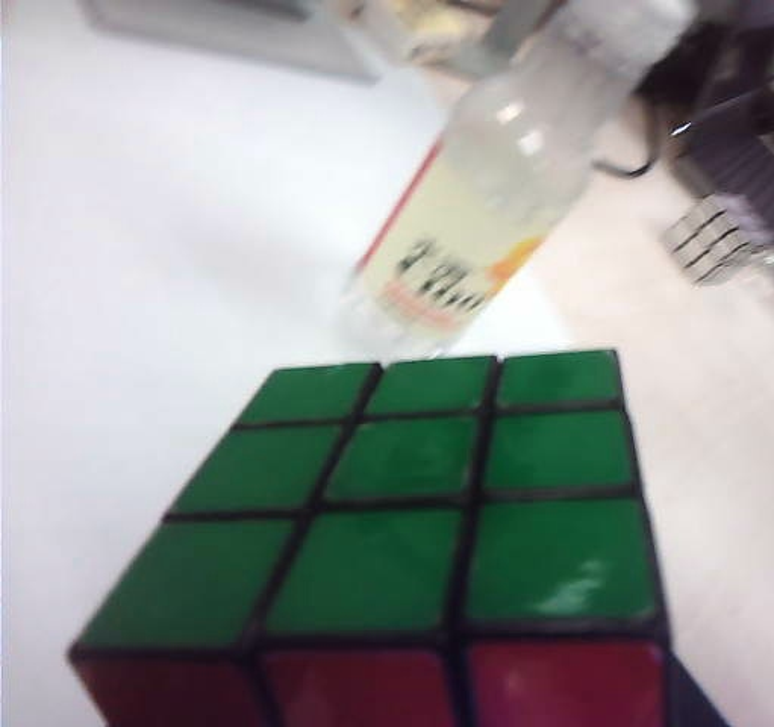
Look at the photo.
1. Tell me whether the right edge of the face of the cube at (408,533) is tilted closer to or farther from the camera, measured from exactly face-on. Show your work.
Normal (right, down, forward): [-0.20, -0.89, -0.42]
Result: closer
